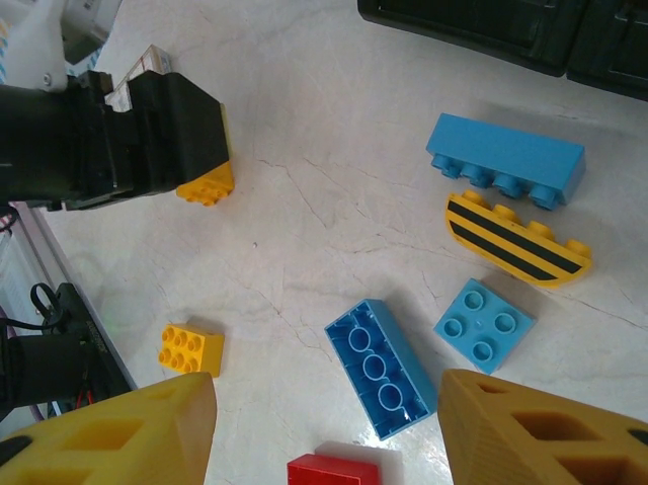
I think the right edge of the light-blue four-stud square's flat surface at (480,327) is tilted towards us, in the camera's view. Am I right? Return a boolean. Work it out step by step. Normal (right, down, forward): x=-0.55, y=-0.17, z=-0.82
Result: true
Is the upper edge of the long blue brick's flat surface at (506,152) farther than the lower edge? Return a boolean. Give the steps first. Normal (right, down, forward): x=-0.56, y=-0.13, z=-0.82
Result: true
